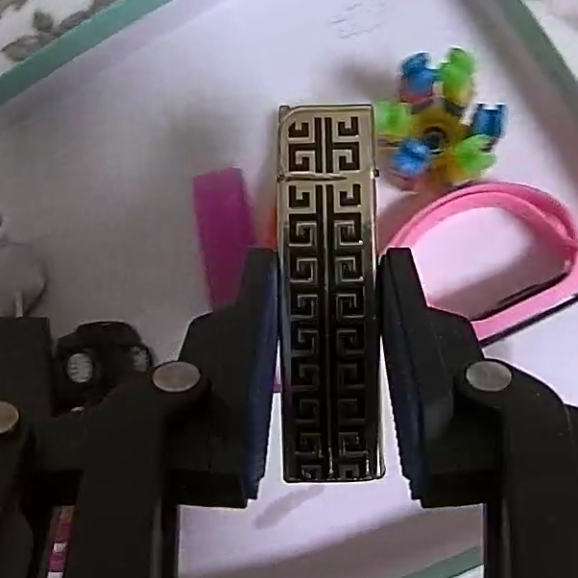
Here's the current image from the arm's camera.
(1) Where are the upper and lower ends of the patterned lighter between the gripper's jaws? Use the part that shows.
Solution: (x=324, y=105) and (x=339, y=481)
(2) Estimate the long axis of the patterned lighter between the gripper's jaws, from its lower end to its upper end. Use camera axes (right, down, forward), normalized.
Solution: x=-0.03, y=-1.00, z=-0.05
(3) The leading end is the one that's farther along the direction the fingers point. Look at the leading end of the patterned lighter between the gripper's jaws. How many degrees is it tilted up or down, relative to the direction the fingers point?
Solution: 61 degrees up
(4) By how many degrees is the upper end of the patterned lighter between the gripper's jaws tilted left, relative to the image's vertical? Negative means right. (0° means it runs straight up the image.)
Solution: 2
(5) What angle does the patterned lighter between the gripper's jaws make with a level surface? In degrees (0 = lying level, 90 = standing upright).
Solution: 6 degrees
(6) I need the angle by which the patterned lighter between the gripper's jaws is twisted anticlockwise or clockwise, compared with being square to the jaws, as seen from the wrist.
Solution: 3 degrees anticlockwise
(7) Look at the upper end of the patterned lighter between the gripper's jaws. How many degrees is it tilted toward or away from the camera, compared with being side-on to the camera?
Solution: 4 degrees toward
